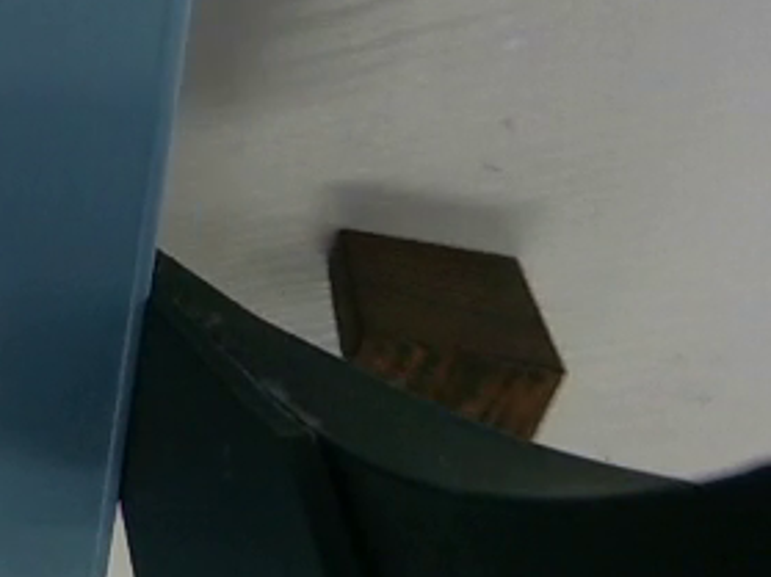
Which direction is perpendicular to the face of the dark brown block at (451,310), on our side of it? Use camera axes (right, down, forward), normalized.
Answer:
[0.24, -0.72, -0.65]
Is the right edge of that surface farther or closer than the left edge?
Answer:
farther
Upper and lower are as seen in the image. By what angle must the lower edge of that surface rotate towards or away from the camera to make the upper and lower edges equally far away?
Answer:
turn it away from the camera by 48 deg
